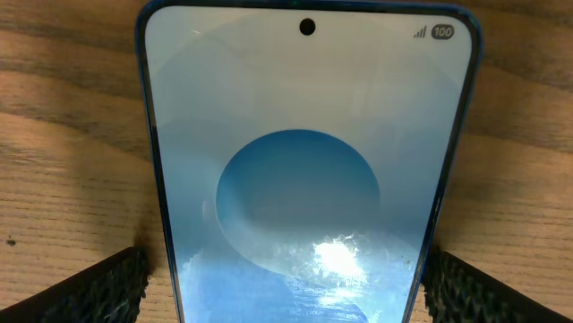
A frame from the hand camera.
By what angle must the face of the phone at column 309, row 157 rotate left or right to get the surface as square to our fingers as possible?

0°

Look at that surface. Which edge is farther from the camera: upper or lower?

Lower

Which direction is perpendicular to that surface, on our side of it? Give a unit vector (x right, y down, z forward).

[-0.01, 0.36, -0.93]

